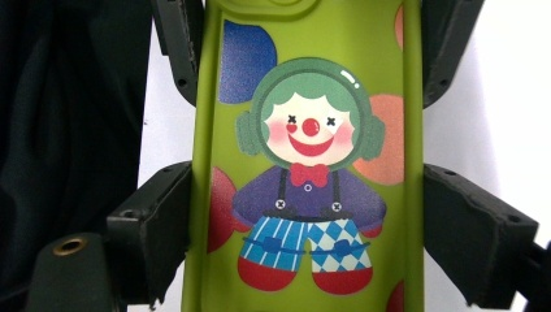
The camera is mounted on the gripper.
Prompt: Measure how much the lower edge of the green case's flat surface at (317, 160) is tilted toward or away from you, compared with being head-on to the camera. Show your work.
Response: Normal (right, down, forward): (0.00, -0.15, -0.99)
Result: 8 degrees toward

